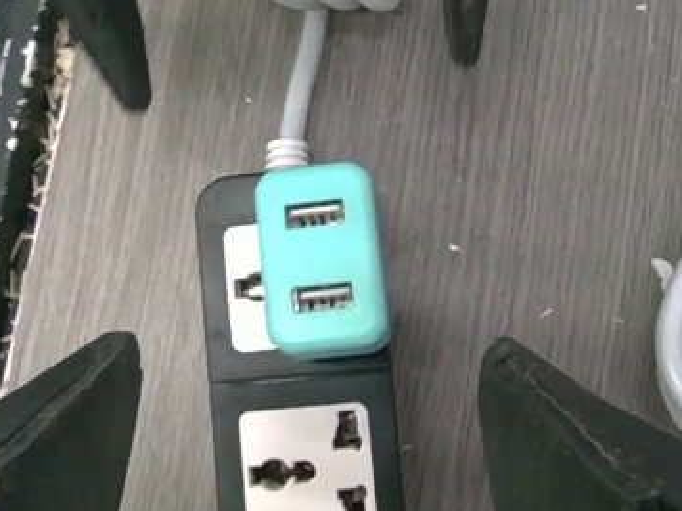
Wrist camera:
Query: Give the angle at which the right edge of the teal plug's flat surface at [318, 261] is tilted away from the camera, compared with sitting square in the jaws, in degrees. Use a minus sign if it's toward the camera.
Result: -4
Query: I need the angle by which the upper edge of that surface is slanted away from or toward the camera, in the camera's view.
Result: 7° away from the camera
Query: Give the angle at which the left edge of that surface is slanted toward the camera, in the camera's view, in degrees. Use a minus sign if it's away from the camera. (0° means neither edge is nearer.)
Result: -3
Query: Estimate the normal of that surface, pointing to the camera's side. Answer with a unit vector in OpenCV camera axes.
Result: x=-0.03, y=-0.12, z=-0.99
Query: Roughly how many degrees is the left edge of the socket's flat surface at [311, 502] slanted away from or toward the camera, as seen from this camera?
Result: 2° away from the camera
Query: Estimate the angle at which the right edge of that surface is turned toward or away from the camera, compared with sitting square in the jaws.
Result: 2° toward the camera
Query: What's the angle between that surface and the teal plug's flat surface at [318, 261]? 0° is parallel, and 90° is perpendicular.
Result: 2°
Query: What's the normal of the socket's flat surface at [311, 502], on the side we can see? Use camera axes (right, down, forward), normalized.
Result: x=-0.01, y=-0.10, z=-0.99
